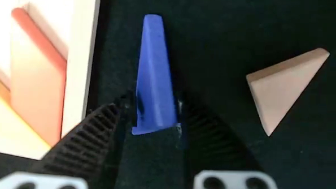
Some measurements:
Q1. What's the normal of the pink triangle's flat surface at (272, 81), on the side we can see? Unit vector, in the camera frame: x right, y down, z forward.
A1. [-0.06, 0.54, -0.84]

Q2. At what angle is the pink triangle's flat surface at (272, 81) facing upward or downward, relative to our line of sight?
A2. 31 degrees down

